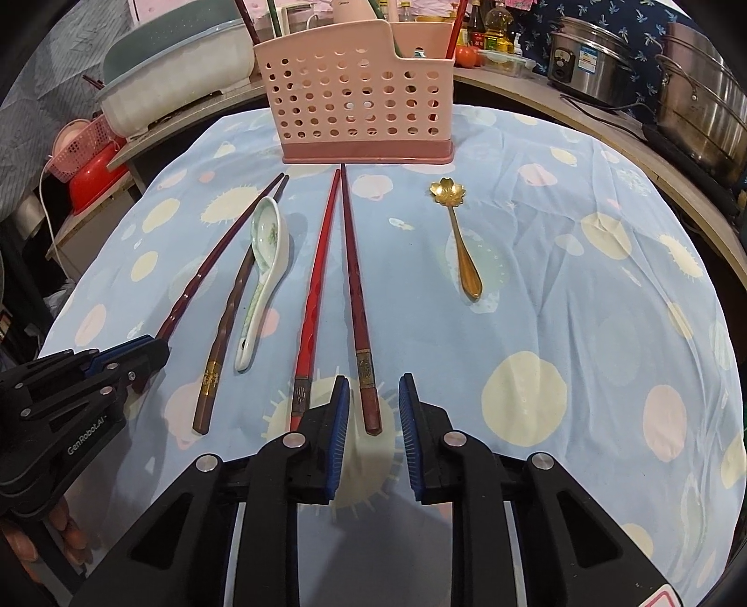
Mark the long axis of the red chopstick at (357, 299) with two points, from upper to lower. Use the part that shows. (342, 164) and (374, 435)
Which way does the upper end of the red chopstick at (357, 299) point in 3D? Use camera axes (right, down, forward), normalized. [-0.12, -0.79, 0.60]
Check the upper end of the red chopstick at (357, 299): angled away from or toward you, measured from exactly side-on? away
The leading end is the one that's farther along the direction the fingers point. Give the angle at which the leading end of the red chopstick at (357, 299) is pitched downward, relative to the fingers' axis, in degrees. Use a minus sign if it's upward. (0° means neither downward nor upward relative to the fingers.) -40
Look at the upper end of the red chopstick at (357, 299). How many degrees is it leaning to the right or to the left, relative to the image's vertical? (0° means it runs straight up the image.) left by 7°
